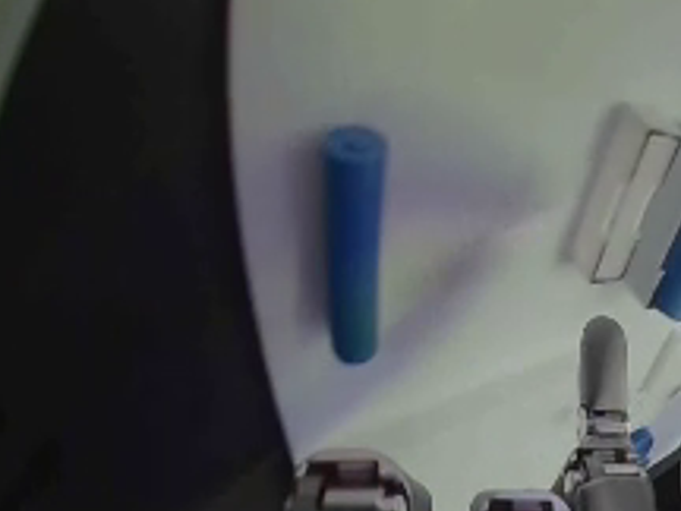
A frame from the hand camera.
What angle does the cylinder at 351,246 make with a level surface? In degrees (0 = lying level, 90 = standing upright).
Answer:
1 degree
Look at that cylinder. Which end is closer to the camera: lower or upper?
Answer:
upper
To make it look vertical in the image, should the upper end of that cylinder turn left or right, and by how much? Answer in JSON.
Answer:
{"turn": "left", "degrees": 1}
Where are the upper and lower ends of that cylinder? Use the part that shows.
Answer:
357,128 and 354,362
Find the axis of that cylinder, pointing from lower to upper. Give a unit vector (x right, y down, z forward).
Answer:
x=-0.03, y=-0.82, z=-0.58
